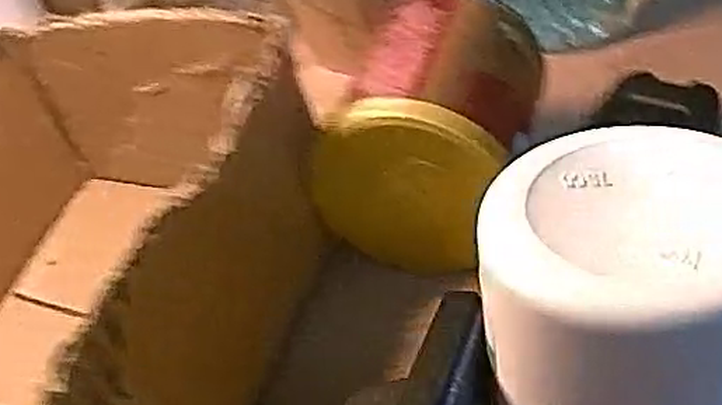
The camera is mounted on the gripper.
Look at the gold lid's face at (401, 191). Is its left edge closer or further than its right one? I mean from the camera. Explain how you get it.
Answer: Normal (right, down, forward): x=-0.30, y=0.68, z=-0.67
Result: Further
